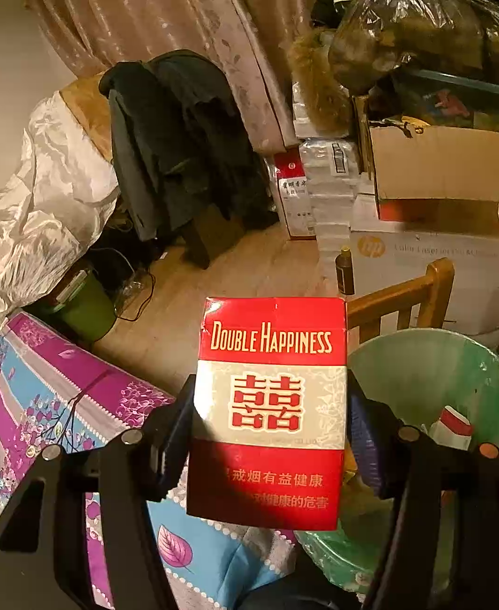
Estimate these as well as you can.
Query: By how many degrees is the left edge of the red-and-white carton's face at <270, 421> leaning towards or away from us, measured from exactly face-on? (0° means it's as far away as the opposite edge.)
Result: 7° away.
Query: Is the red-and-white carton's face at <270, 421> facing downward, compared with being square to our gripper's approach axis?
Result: No.
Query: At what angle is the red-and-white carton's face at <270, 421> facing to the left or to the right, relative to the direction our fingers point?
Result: 10° left.
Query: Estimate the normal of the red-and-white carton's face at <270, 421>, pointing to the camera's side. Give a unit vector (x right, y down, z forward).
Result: x=-0.19, y=-0.37, z=-0.91
